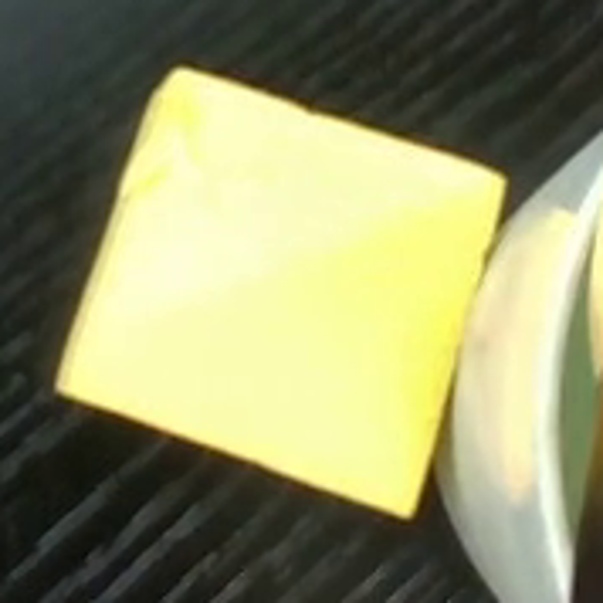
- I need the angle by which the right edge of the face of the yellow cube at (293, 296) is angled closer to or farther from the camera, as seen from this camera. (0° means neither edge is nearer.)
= farther by 6 deg
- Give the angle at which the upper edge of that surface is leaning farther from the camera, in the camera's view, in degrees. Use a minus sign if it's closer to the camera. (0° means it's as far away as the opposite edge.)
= 6
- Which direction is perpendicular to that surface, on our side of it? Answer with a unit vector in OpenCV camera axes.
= (0.11, -0.11, -0.99)
